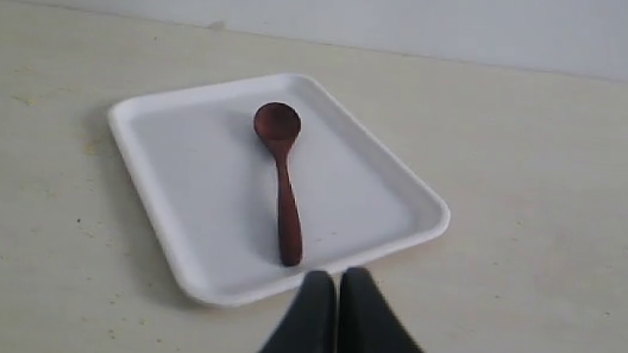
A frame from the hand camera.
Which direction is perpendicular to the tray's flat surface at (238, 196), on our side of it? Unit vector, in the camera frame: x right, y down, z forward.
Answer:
x=0.07, y=-0.80, z=-0.59
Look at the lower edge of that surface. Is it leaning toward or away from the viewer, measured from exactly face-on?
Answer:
Toward the viewer
